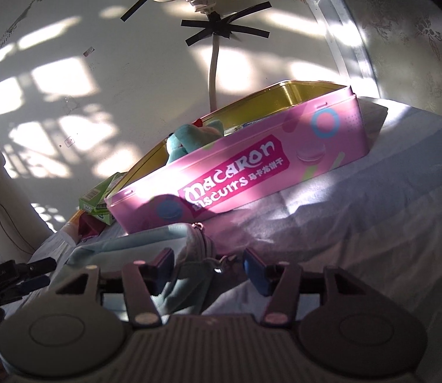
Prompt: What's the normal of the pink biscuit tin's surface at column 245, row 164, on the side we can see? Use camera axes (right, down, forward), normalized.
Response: x=-0.04, y=0.48, z=-0.88

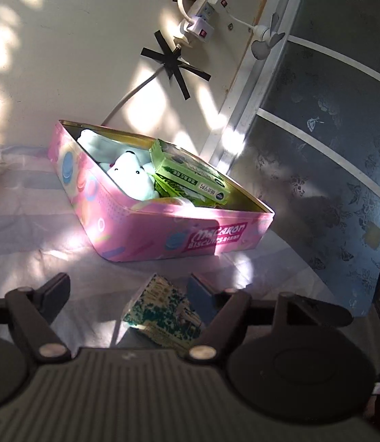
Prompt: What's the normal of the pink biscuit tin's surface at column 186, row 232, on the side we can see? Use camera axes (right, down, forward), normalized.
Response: x=0.58, y=0.59, z=-0.57

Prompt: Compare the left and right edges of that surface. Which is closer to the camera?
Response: the left edge

